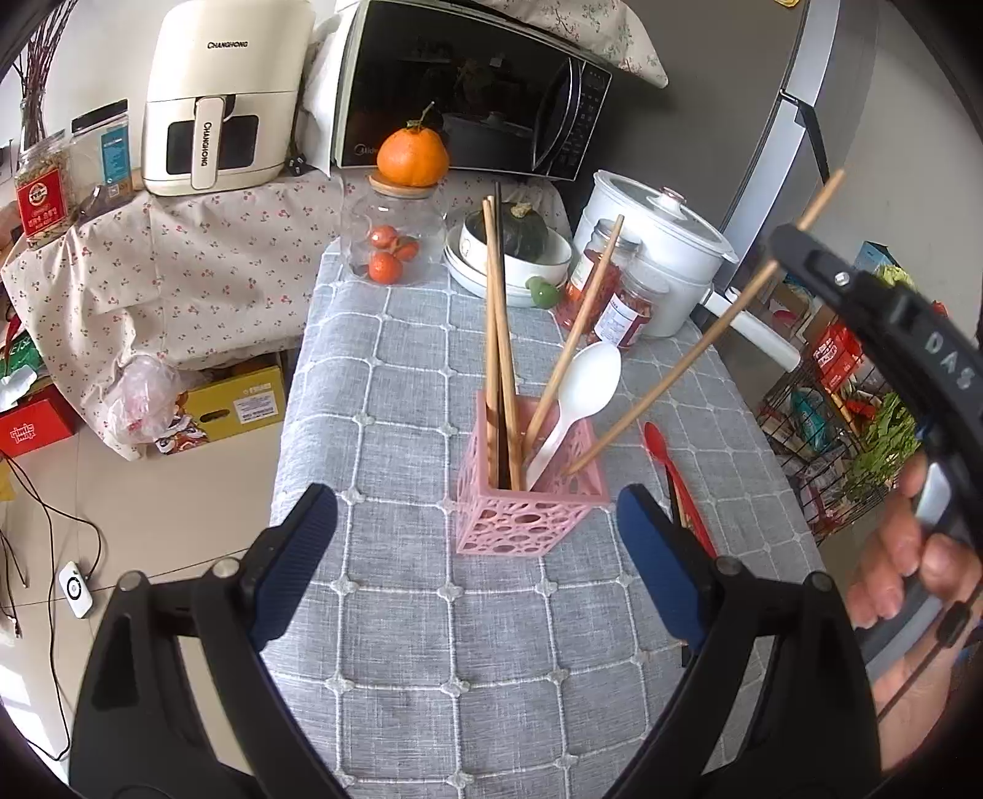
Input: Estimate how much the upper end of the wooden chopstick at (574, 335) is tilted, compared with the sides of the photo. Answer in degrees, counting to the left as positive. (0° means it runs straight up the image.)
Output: -23
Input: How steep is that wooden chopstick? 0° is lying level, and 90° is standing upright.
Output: 60°
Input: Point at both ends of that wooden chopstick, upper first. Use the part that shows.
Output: (621, 215) and (522, 454)
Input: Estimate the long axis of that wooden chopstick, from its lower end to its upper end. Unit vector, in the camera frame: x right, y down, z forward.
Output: (0.36, -0.89, -0.28)
